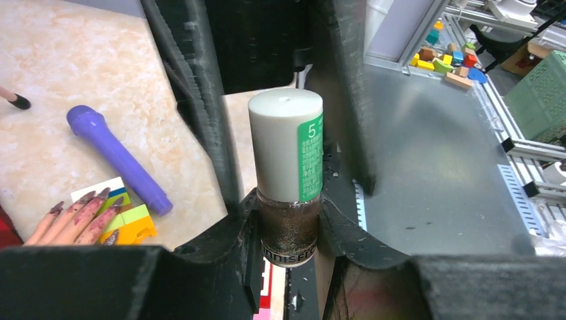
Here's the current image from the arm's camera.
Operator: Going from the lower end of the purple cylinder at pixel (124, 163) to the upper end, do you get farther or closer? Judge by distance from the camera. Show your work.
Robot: Ends: upper (72, 107); lower (169, 211)
Axis, lower to upper (right, down, forward): [-0.73, -0.66, 0.20]
Result: Farther.
